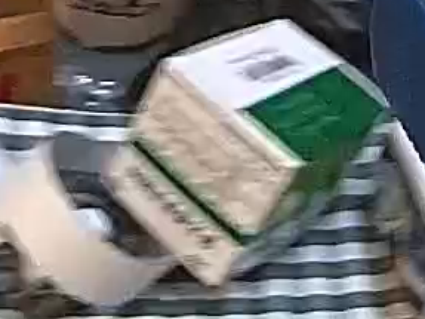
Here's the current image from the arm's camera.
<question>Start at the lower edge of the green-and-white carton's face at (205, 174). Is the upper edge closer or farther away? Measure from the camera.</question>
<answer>Closer</answer>
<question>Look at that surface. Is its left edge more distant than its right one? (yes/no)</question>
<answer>Yes</answer>
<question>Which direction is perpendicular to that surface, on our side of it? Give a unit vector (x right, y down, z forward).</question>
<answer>[-0.59, 0.28, -0.76]</answer>
